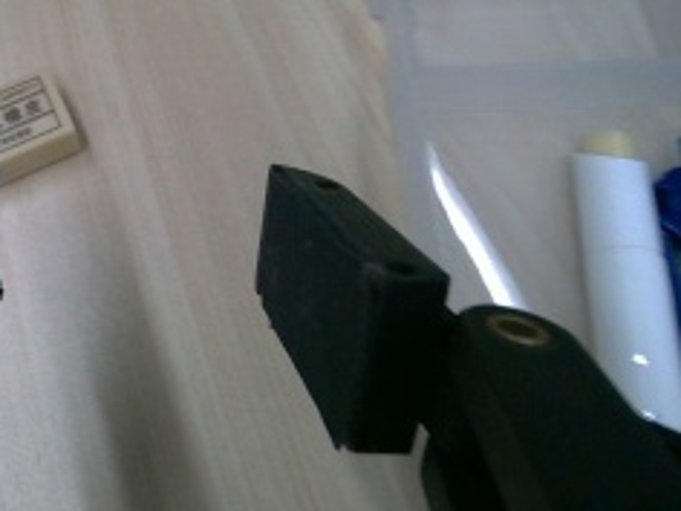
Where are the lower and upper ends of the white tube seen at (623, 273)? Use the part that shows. (637, 422) and (610, 134)
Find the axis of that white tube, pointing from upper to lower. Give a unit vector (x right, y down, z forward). x=-0.10, y=0.95, z=-0.31
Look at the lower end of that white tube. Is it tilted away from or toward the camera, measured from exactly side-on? Toward the camera.
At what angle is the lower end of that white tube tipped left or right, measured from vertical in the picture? 5° right.
